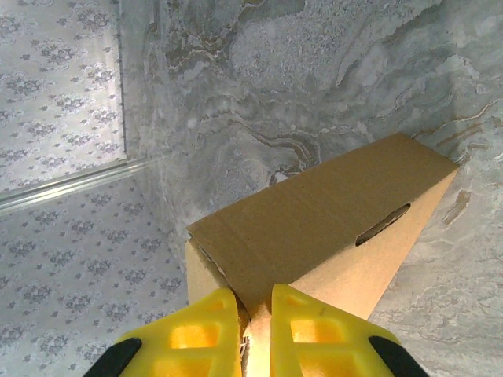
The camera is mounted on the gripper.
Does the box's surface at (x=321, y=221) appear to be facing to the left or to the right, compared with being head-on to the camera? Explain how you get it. Normal (right, down, forward): (0.11, -0.75, -0.65)
Result: Right
